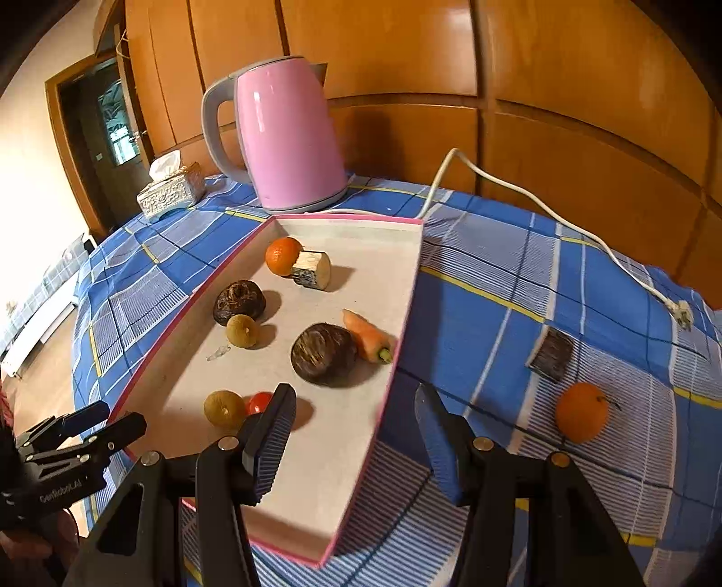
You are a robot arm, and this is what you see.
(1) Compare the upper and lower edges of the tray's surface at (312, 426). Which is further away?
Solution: The upper edge.
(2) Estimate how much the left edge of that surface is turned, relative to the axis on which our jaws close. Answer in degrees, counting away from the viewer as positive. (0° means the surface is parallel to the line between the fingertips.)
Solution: 6
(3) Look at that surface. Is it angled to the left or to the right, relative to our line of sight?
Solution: To the left.
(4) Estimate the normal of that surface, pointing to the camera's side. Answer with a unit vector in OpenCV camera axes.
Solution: x=-0.09, y=-0.74, z=-0.67
